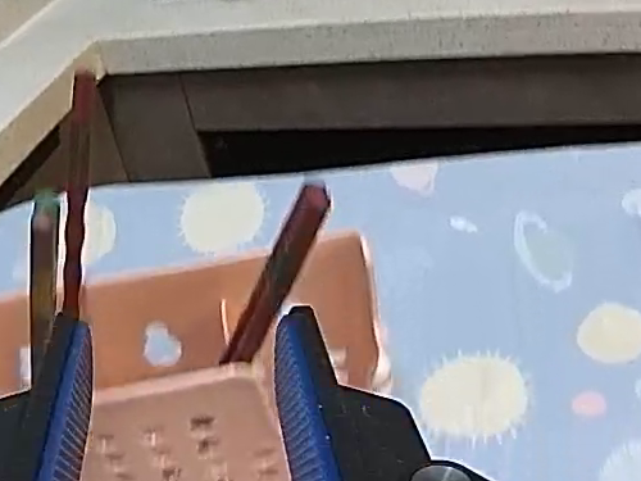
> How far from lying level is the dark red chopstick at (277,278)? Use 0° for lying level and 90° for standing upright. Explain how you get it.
Ends: upper (322,185); lower (232,369)
Axis, lower to upper (right, down, forward): [0.36, -0.71, -0.61]
Up: [-0.13, -0.77, -0.62]
Result: 61 degrees
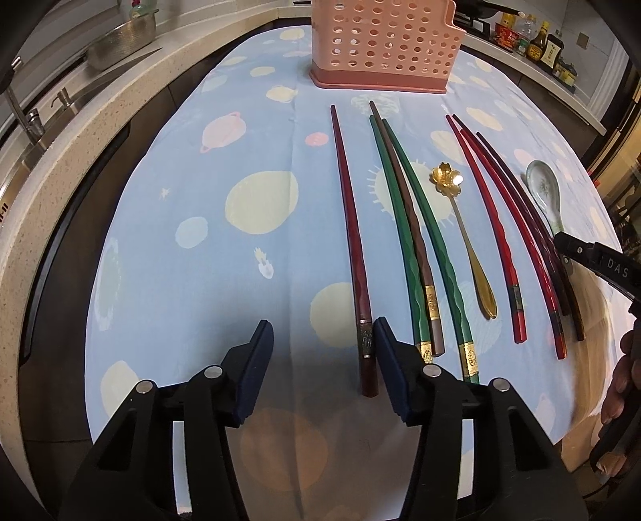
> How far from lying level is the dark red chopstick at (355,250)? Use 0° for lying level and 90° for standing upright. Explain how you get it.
Ends: upper (332,105); lower (369,397)
Axis, lower to upper (right, down, forward): [-0.05, -0.91, 0.42]
Up: [0.02, -0.42, -0.91]
Result: 0 degrees
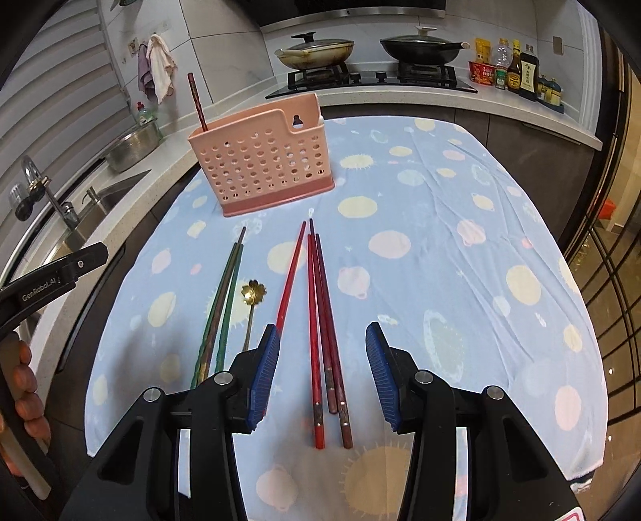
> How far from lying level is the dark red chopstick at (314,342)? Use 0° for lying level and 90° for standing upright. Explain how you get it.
Ends: upper (309,234); lower (320,449)
Axis, lower to upper (right, down, forward): [-0.06, -0.74, 0.67]
Up: [-0.17, -0.64, -0.75]
Result: 1 degree
